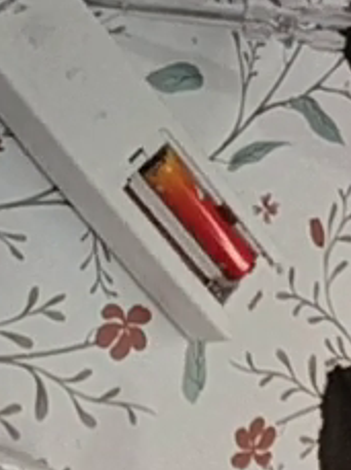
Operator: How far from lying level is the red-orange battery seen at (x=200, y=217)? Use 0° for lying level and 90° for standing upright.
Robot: 4°
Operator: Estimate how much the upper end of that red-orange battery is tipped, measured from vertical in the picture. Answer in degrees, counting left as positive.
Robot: 40
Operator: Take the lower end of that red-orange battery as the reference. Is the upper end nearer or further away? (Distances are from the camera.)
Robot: nearer
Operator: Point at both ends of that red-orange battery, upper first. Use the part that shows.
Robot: (x=153, y=160) and (x=248, y=273)
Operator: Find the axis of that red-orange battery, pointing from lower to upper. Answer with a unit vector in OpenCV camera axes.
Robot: (-0.62, -0.74, -0.24)
